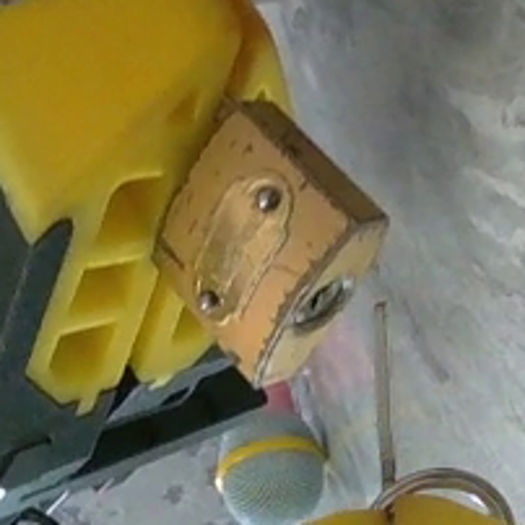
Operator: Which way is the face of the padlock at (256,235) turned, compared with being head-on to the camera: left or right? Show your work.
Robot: Normal (right, down, forward): (-0.49, 0.08, -0.87)
Result: Left
